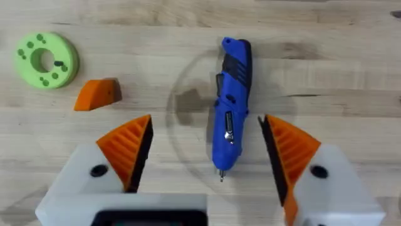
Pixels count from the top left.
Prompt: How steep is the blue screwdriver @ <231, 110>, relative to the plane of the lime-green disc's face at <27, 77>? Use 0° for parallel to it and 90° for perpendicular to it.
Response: 3 deg

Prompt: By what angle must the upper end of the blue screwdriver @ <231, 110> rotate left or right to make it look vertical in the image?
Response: Turn it 7 deg left

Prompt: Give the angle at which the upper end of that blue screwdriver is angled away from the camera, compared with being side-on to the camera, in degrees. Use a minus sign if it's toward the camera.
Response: -4

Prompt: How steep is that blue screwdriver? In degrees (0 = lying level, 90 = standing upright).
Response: 3 deg

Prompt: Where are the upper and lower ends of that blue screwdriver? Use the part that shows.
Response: <240, 38> and <222, 181>

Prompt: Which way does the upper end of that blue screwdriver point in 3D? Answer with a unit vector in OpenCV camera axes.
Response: (0.11, -0.99, -0.10)

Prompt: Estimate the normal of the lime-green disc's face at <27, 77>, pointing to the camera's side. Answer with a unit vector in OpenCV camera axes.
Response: (-0.01, 0.15, -0.99)

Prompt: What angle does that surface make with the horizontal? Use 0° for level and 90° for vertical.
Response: 1 deg

